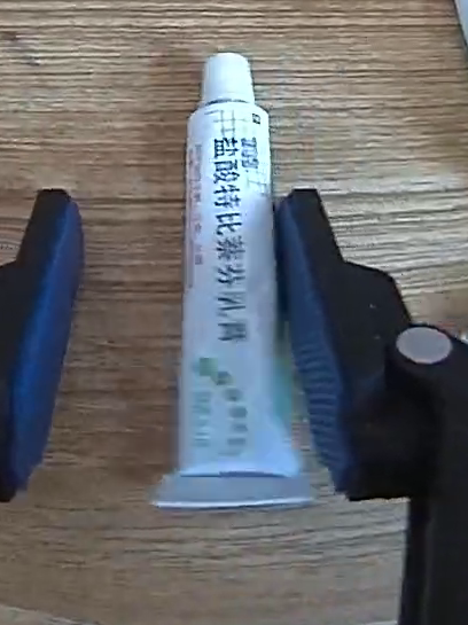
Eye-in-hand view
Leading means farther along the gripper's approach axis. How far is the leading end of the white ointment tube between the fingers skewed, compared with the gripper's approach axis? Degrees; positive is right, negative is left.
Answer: 0
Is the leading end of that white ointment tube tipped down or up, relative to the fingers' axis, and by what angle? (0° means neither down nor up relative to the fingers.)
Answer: up by 31 degrees
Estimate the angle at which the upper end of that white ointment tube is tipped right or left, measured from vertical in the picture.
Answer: left by 3 degrees
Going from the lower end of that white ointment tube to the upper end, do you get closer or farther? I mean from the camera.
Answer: farther
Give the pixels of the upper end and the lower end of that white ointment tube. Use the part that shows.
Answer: (219, 53) and (240, 509)
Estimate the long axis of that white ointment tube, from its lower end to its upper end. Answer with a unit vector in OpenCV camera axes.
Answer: x=-0.04, y=-0.93, z=0.37
